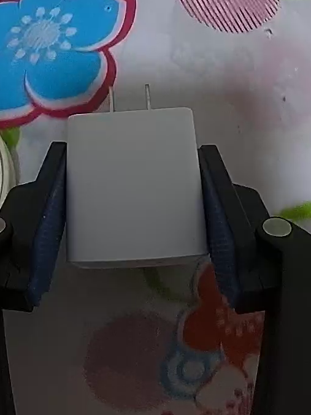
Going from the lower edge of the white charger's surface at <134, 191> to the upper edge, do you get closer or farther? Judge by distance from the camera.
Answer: Farther
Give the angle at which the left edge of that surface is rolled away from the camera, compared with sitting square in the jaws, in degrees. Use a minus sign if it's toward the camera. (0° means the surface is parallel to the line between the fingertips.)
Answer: 2
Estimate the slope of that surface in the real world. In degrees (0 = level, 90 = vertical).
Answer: 1 deg
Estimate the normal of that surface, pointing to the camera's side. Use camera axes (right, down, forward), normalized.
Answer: [0.01, -0.22, -0.98]
